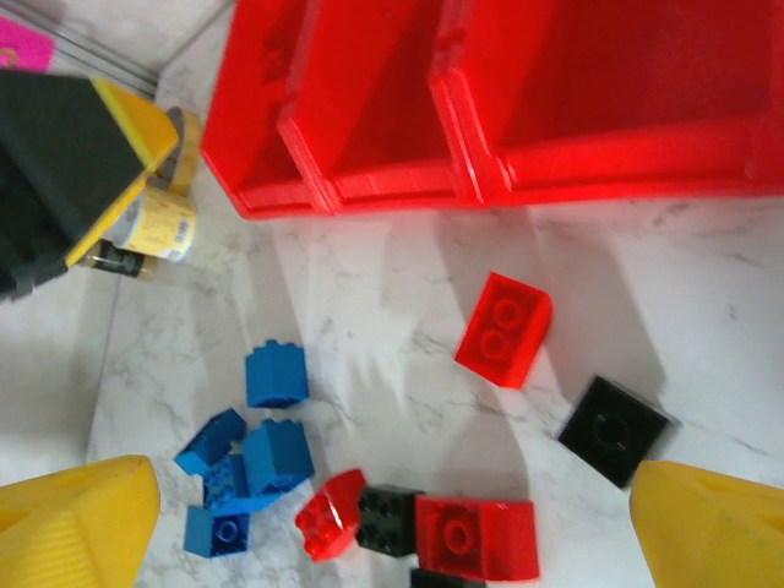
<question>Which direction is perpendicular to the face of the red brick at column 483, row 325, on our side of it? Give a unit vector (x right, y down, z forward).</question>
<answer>[-0.66, -0.21, -0.72]</answer>
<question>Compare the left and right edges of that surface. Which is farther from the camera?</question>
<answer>Left.</answer>
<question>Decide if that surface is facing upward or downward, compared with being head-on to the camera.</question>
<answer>Up.</answer>
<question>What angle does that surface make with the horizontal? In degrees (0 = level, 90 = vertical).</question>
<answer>1 deg.</answer>
